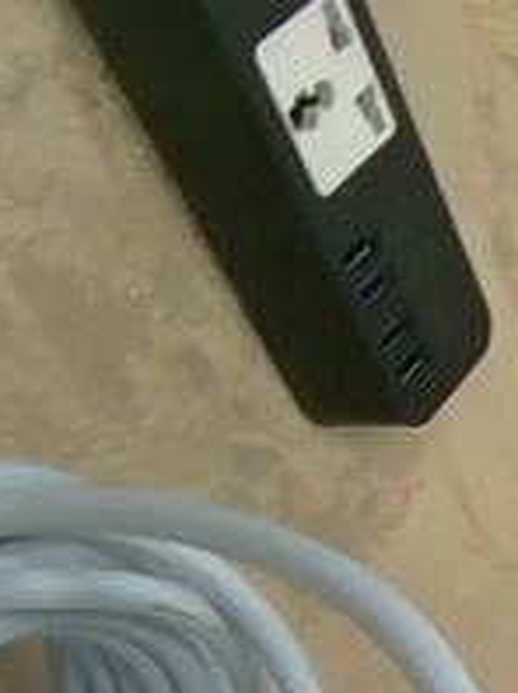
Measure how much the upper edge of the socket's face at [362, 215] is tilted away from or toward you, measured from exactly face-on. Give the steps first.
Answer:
Normal (right, down, forward): x=0.71, y=-0.01, z=-0.71
Result: 4 degrees away
